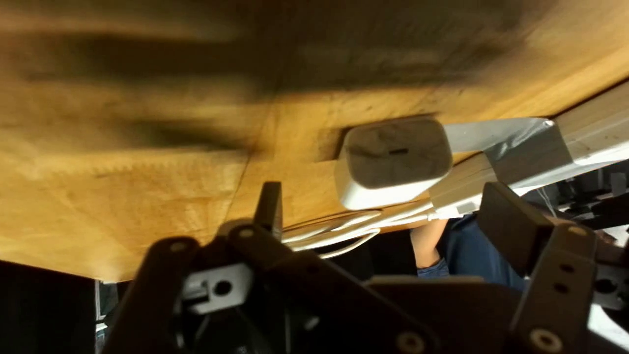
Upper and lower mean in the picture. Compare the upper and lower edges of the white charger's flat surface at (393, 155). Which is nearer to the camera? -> Lower.
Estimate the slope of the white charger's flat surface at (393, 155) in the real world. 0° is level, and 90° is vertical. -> 84 deg.
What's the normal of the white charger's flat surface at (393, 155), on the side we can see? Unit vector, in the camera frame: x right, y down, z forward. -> (0.04, -0.18, -0.98)
